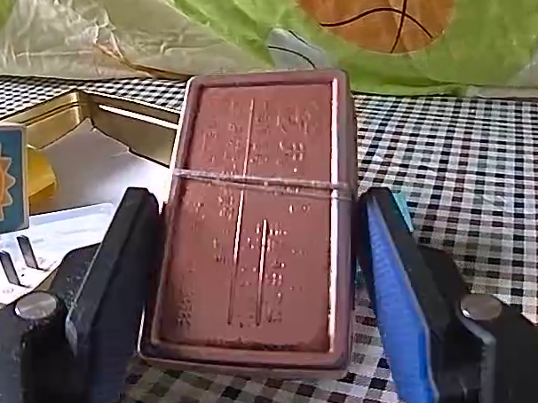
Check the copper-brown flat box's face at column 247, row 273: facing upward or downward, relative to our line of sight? Up
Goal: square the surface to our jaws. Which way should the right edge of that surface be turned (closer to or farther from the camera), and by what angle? Turn it 10° farther from the camera
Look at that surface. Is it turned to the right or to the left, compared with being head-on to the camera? Left
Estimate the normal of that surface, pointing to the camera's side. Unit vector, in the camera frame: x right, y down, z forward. x=-0.14, y=-0.38, z=-0.91
